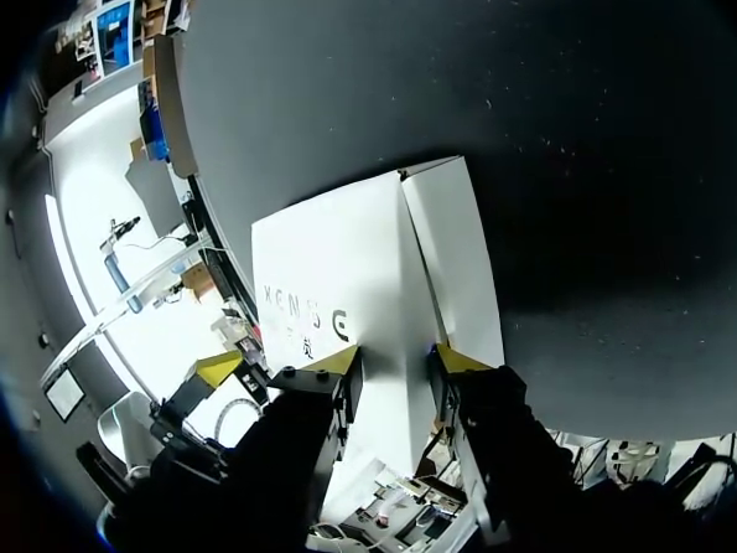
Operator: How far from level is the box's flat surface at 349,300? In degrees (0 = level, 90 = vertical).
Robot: 22 degrees
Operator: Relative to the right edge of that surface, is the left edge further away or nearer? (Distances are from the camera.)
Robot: further away
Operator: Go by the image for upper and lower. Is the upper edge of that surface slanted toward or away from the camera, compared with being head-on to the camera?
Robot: toward
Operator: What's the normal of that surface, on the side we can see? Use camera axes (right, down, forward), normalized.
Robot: (-0.74, 0.16, -0.66)
